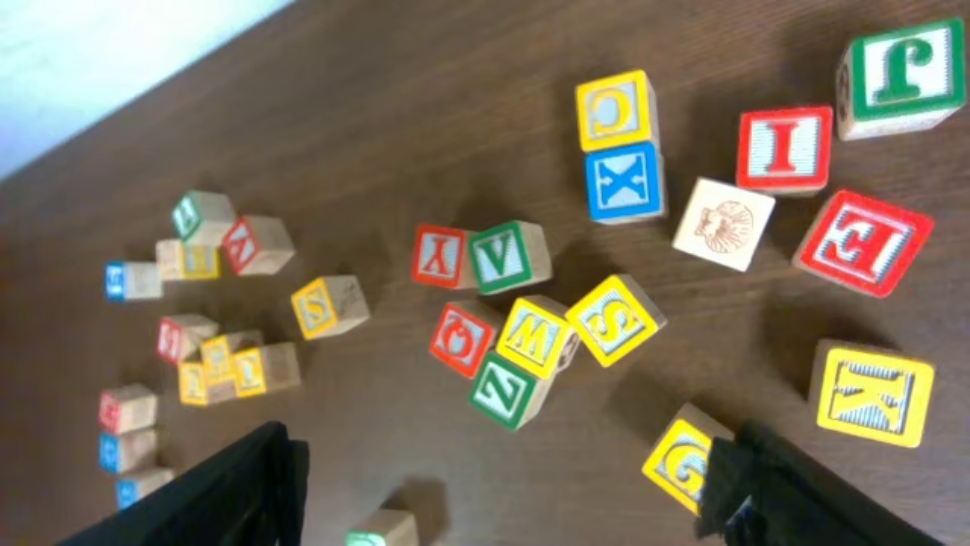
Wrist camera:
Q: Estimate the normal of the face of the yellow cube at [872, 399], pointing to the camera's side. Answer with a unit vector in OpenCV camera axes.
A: x=-0.46, y=0.02, z=-0.89
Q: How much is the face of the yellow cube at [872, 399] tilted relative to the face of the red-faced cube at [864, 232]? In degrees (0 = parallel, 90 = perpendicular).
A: 1°
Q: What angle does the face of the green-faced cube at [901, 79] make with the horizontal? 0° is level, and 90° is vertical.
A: 2°
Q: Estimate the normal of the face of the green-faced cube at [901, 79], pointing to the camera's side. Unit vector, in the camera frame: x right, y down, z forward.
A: x=-0.48, y=0.04, z=-0.88
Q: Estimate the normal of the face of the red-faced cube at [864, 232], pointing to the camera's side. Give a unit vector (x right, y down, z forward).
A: x=-0.45, y=0.01, z=-0.89
